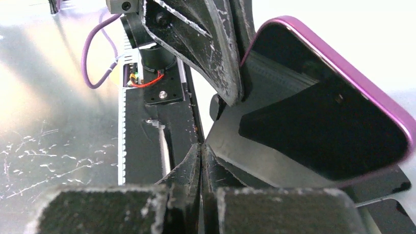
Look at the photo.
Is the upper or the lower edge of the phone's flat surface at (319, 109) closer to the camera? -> upper
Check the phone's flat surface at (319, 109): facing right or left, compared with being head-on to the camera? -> left
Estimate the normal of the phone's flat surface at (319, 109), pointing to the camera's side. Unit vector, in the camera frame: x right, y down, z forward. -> x=-0.79, y=0.48, z=-0.39
